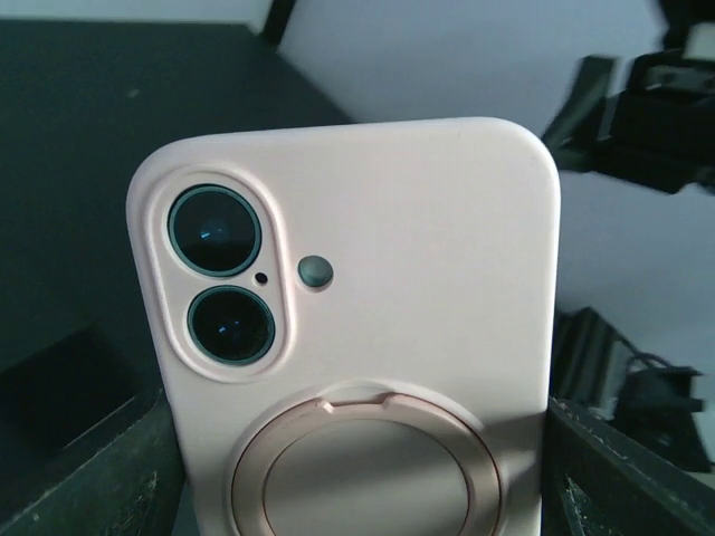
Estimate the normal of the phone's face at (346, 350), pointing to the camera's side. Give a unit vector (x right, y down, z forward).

x=0.02, y=0.21, z=-0.98

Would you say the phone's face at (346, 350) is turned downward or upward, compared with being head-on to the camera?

down

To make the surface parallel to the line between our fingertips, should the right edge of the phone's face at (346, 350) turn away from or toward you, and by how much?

turn it 2° toward me

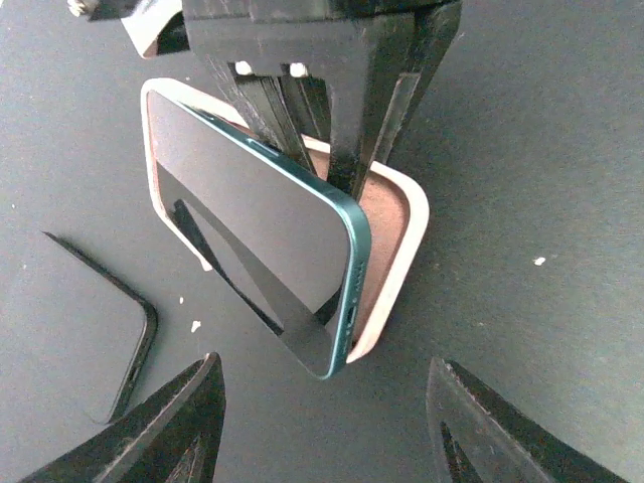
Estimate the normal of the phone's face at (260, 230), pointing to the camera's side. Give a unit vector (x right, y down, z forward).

x=-0.75, y=0.30, z=-0.59

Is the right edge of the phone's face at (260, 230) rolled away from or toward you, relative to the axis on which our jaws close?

toward

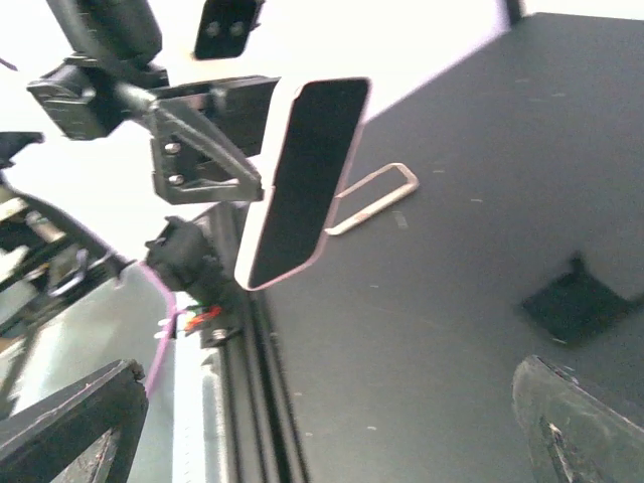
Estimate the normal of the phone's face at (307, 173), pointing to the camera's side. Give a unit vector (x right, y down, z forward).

x=0.69, y=0.57, z=-0.45

